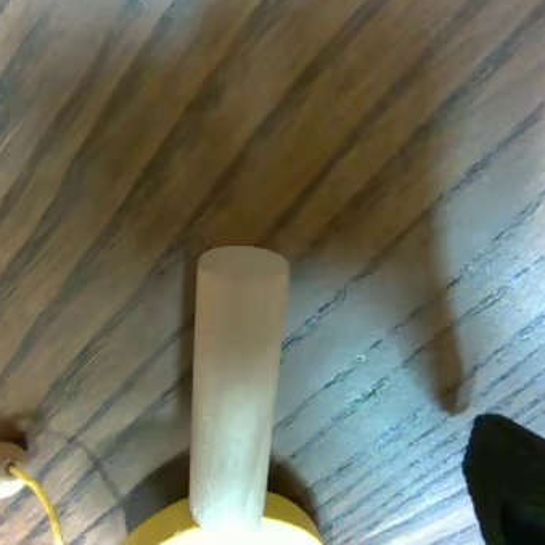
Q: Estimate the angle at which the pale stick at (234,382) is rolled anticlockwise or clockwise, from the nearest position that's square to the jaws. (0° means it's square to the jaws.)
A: clockwise by 2°
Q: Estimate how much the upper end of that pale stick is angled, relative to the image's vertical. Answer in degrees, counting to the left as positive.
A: -3
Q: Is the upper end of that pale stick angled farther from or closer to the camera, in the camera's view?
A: closer to the camera
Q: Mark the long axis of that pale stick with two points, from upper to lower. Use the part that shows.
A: (242,247) and (225,533)
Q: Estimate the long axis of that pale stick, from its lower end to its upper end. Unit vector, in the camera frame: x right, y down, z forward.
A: (0.07, -0.94, -0.34)
